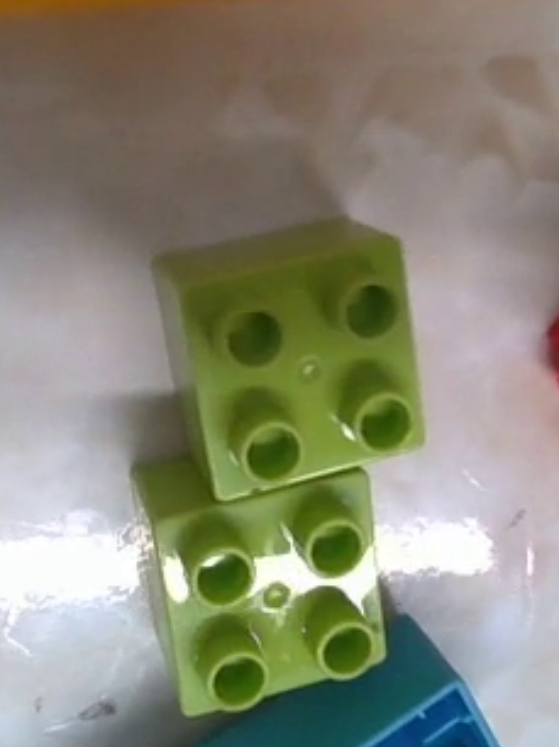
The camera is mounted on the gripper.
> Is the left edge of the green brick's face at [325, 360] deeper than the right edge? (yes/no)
no
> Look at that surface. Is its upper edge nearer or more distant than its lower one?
nearer
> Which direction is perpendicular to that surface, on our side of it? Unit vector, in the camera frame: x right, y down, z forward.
[0.28, 0.27, -0.92]
